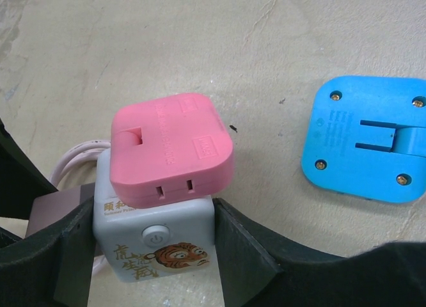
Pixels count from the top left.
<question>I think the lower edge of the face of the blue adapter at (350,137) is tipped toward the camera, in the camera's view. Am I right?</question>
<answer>yes</answer>
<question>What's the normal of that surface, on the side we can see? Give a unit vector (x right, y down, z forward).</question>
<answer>[-0.29, -0.20, -0.94]</answer>
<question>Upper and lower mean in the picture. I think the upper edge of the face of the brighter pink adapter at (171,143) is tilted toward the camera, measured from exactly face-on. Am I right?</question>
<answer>no</answer>
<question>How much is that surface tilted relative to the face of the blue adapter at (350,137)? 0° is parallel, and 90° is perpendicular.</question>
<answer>34 degrees</answer>
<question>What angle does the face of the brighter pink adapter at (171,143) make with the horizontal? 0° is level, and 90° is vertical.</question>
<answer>34 degrees</answer>
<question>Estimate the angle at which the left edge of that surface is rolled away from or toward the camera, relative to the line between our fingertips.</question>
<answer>away by 12 degrees</answer>
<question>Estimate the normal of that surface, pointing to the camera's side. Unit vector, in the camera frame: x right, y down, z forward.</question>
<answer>[-0.07, -0.70, -0.72]</answer>
